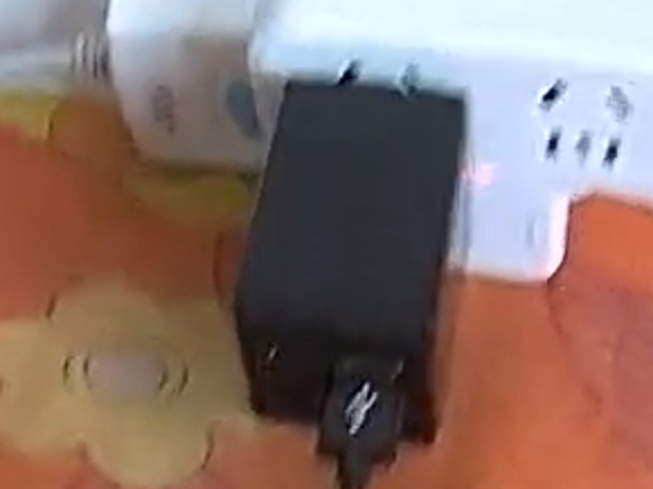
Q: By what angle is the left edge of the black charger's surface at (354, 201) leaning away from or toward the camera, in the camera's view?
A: Away by 3 degrees
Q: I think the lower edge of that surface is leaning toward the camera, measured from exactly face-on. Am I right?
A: Yes
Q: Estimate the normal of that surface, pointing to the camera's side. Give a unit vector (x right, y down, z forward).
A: (-0.06, -0.65, -0.76)
